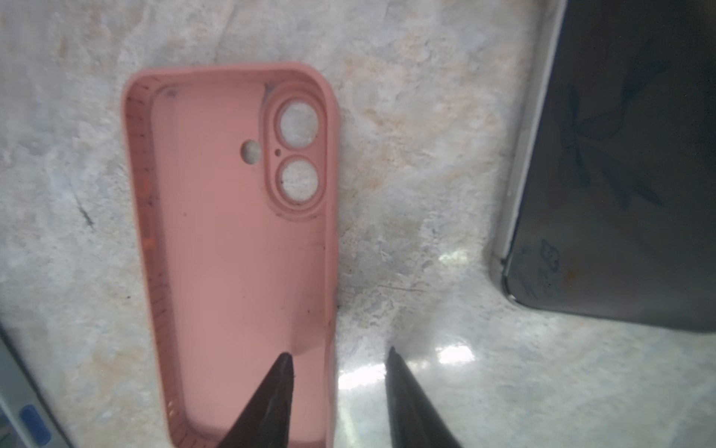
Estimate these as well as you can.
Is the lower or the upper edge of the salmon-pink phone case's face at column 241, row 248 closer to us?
the upper edge
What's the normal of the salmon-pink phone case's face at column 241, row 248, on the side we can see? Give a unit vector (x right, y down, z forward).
x=-0.07, y=0.21, z=-0.98
